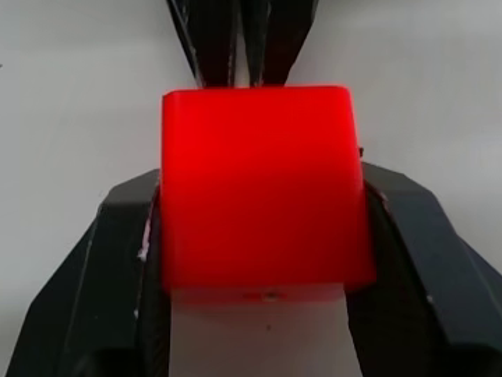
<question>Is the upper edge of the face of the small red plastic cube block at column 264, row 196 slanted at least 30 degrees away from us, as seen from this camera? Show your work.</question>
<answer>Normal (right, down, forward): x=0.05, y=-0.27, z=-0.96
Result: no</answer>
